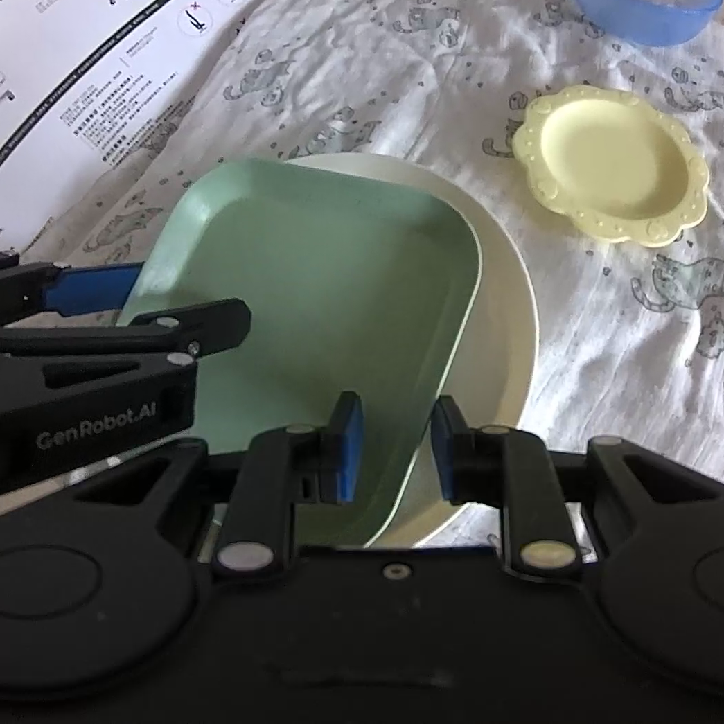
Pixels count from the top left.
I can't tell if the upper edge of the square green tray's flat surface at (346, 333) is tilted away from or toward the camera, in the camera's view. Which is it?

Away

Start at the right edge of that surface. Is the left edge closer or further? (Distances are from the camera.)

Further

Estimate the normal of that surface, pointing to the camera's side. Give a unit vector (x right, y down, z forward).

x=-0.32, y=-0.31, z=-0.89

